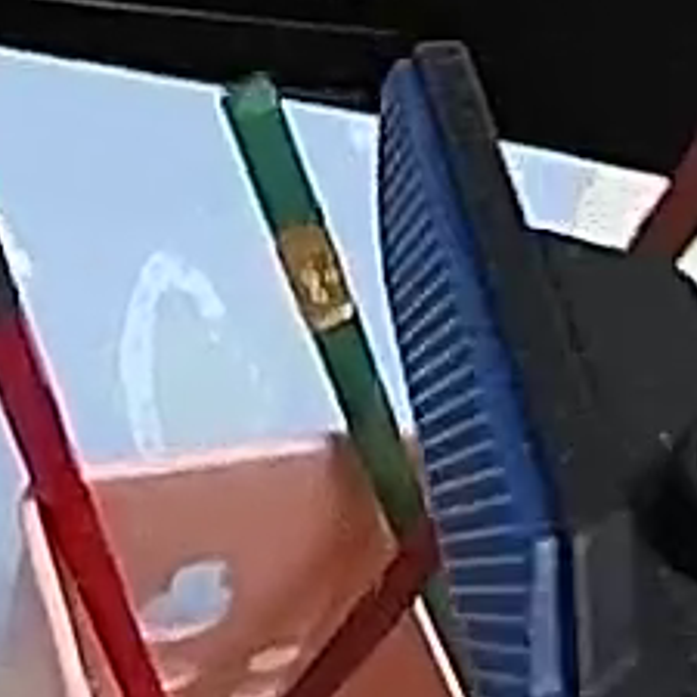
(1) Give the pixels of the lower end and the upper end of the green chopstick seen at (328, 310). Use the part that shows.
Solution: (416, 539) and (241, 79)
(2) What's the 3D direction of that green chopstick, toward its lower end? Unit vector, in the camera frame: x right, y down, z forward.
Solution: x=0.26, y=0.69, z=0.68
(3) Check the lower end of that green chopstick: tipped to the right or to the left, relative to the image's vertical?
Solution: Right
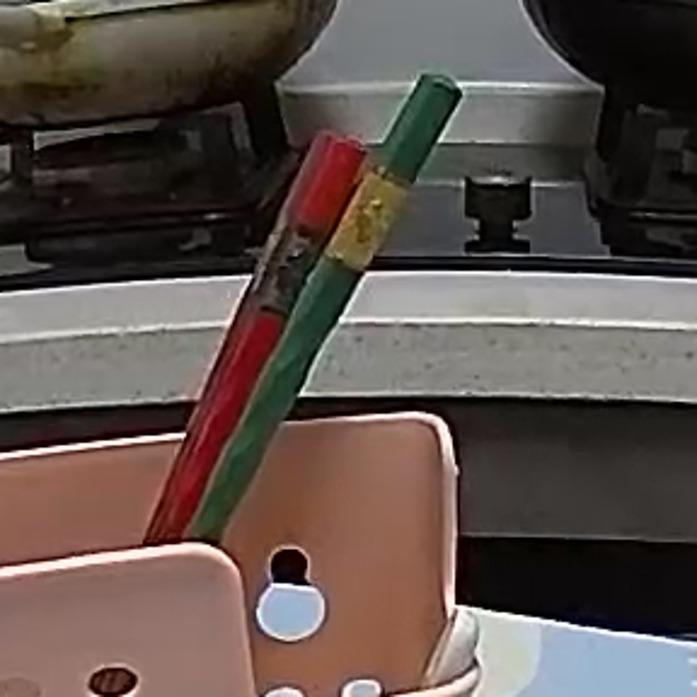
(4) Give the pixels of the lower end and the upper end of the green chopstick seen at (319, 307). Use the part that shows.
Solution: (201, 542) and (445, 78)
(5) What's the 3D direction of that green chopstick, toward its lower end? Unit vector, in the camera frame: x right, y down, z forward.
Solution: x=-0.45, y=0.88, z=0.17
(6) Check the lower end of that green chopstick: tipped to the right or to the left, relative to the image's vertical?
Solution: Left
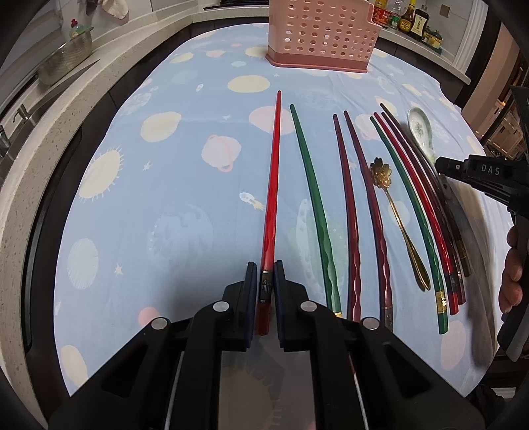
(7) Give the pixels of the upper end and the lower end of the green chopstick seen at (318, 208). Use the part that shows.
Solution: (291, 104) and (334, 314)
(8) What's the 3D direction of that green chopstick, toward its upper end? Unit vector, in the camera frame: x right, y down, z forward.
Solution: x=-0.08, y=-0.90, z=0.42
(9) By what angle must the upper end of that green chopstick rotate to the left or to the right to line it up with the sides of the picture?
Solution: Turn it right by 12 degrees
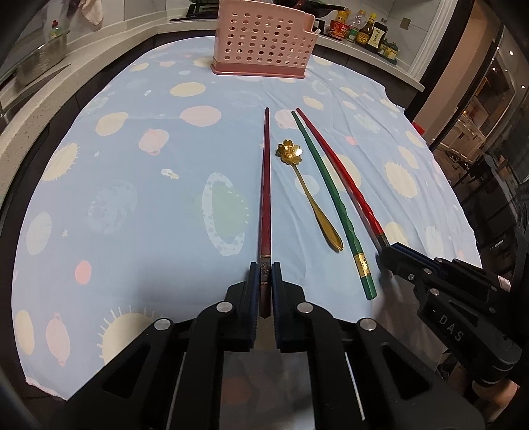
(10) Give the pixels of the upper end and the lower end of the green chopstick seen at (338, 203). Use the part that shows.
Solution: (292, 111) and (372, 299)
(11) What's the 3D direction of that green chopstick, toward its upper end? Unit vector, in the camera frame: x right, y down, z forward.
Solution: x=-0.20, y=-0.86, z=0.47
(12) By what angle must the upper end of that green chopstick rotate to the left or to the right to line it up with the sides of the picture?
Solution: Turn it right by 23 degrees
